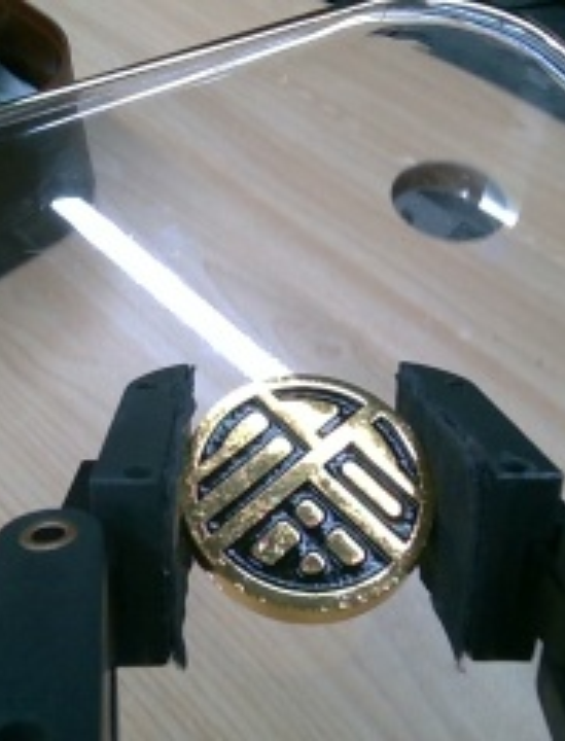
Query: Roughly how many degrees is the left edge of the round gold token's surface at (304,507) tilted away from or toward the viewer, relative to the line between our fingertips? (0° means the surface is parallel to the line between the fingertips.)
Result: away by 2°
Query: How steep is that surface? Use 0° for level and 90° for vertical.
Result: 3°
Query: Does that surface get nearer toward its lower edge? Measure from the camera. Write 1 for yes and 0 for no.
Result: 1
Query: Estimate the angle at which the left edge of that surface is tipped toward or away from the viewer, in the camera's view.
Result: toward by 4°
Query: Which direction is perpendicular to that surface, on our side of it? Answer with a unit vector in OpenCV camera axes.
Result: (0.03, -0.54, -0.84)
